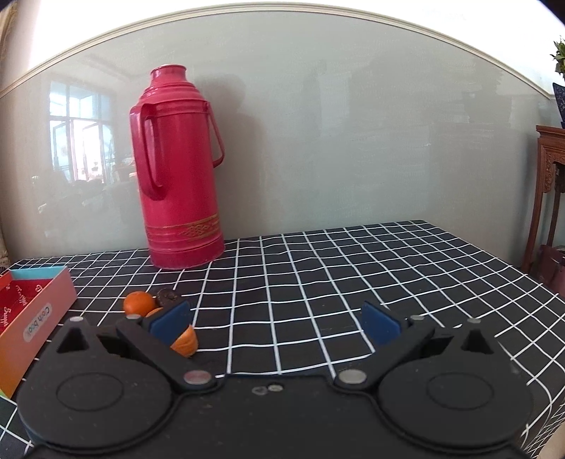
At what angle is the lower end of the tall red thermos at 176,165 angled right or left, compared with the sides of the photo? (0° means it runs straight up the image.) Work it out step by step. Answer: Ends: lower 192,267; upper 170,64
Result: right by 6°
